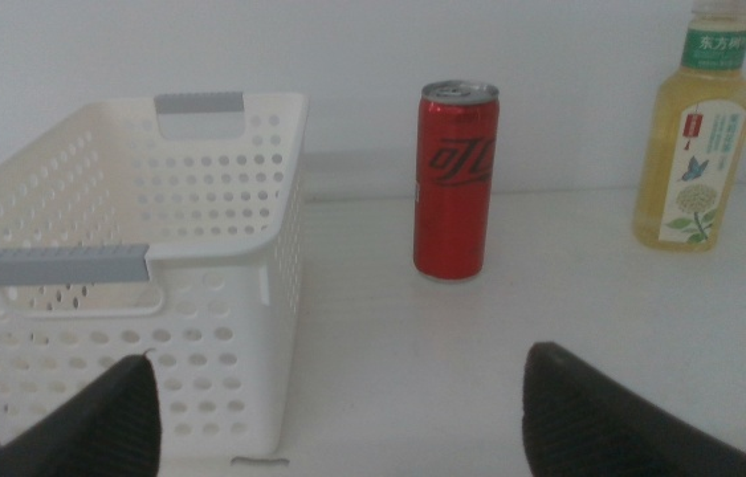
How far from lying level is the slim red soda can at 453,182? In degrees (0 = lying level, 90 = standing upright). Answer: 85°
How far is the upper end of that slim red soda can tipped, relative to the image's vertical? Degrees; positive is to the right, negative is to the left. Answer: 4
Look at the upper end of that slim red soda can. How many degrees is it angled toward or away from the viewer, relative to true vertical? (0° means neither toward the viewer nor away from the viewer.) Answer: toward by 5°
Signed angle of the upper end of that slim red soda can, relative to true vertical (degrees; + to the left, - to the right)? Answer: -1
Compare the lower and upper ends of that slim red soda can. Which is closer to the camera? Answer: upper
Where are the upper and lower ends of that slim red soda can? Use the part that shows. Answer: 460,80 and 446,280
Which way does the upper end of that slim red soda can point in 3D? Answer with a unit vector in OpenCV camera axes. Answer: (-0.01, -0.85, -0.53)
